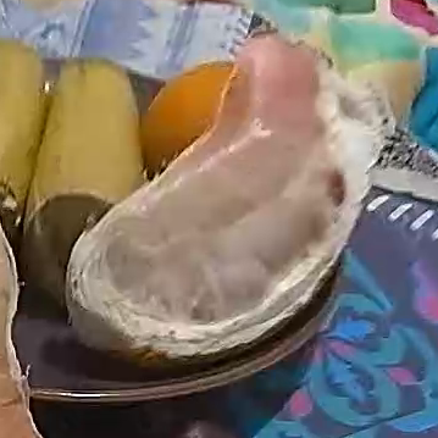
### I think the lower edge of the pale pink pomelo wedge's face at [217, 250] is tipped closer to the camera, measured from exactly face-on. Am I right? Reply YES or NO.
YES

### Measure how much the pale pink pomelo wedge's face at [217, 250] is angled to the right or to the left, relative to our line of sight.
20 degrees right

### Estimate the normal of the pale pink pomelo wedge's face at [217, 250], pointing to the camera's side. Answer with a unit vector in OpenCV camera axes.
x=0.33, y=-0.33, z=-0.88

